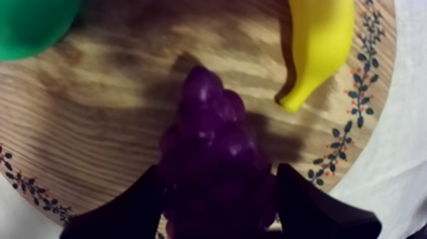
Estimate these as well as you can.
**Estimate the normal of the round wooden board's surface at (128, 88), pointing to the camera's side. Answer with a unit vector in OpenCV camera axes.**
[0.09, 0.38, -0.92]

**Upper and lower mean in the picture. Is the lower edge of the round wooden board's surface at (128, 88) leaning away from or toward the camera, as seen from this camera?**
Away from the camera.

